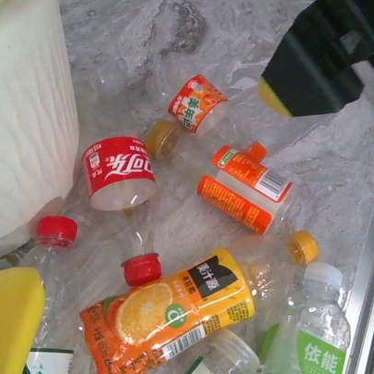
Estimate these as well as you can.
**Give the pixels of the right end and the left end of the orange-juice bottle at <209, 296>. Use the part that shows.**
<314, 240> and <91, 359>

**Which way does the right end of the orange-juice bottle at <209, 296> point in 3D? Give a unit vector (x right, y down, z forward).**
[0.89, -0.35, 0.29]

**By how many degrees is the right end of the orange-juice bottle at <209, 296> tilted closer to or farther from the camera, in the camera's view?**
farther by 15 degrees

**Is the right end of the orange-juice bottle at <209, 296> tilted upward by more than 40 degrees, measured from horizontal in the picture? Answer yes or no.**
no

